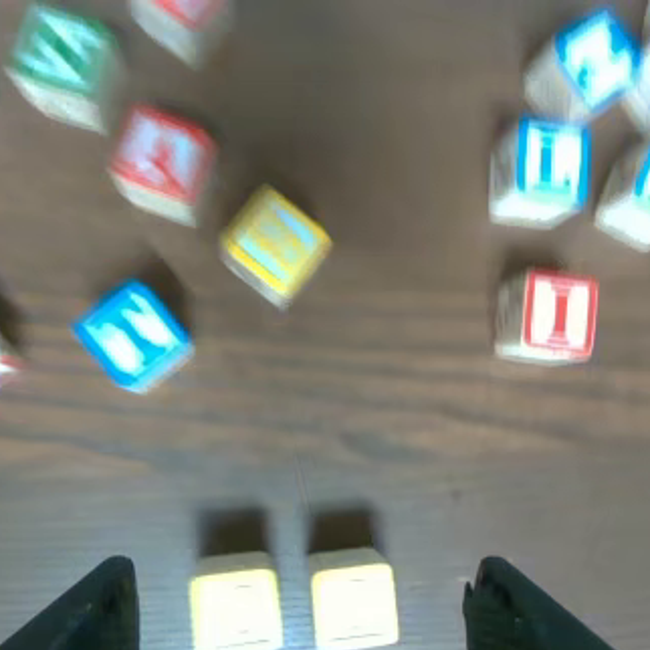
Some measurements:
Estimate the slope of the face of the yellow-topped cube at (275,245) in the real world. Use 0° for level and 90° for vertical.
1 degree

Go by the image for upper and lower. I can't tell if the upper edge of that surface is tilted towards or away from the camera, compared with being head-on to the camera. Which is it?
Away

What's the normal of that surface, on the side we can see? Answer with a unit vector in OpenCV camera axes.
x=0.14, y=-0.11, z=-0.98

